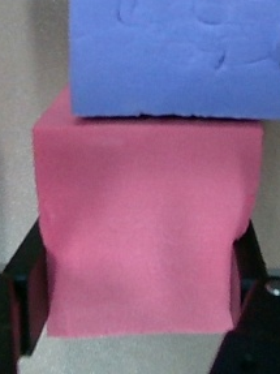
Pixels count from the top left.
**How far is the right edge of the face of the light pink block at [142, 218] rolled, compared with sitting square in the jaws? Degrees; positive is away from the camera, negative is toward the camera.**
3

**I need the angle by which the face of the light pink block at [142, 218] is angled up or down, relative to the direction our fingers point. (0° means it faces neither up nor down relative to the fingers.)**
down by 6 degrees

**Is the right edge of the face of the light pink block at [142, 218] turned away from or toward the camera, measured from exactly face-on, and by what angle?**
0 degrees

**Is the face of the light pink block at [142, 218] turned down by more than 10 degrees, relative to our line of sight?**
yes

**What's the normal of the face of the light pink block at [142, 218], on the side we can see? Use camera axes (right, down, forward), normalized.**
(-0.01, 0.41, -0.91)

